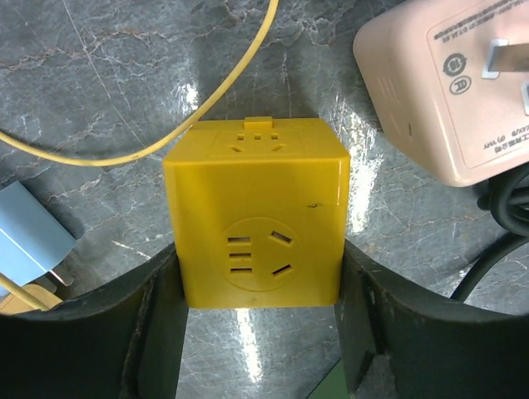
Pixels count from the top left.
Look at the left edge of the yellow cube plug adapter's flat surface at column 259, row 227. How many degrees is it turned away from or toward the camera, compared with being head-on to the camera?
Away by 1°.
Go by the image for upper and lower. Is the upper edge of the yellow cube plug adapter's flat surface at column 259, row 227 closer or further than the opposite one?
Closer.
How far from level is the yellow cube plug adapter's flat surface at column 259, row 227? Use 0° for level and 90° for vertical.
3°.
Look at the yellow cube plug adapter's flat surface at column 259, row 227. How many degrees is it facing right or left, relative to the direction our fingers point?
Right by 1°.
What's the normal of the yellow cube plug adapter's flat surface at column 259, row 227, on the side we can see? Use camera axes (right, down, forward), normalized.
[0.00, 0.39, -0.92]
